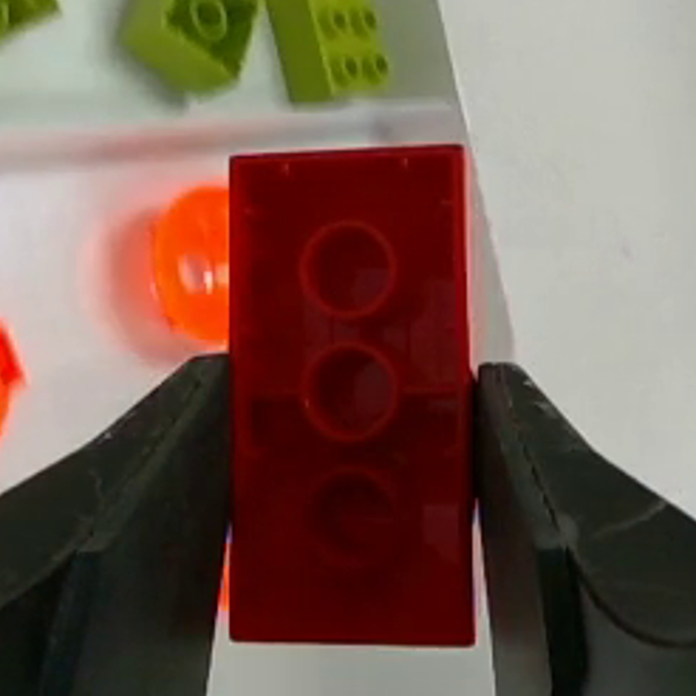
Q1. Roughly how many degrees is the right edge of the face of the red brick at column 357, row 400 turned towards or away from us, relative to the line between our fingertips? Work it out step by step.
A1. Normal (right, down, forward): (-0.07, -0.03, -1.00)
Line between the fingertips: (1.00, 0.00, -0.07)
Result: 0 degrees.

